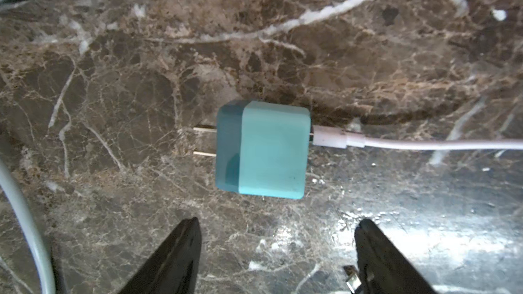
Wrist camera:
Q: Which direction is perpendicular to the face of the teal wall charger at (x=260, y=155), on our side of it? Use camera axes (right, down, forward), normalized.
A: [-0.15, 0.34, -0.93]
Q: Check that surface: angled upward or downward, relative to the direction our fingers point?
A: upward
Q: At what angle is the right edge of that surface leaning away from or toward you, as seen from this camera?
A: toward me by 10 degrees
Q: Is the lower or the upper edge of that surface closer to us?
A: the upper edge
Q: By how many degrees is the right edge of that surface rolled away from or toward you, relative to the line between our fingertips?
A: toward me by 5 degrees
